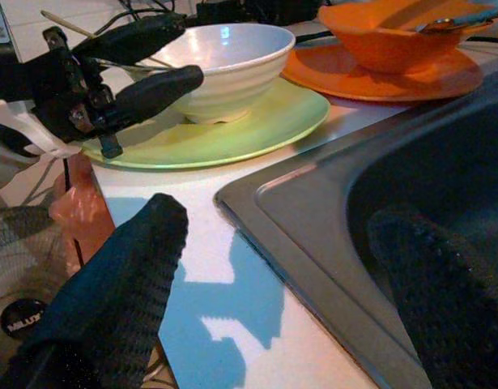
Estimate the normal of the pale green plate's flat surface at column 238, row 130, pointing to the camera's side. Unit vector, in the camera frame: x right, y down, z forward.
[-0.14, -0.79, -0.60]
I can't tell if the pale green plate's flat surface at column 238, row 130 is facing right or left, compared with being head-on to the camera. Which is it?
left
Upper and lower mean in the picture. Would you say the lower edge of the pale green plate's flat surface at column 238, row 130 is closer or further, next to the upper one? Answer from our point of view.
closer
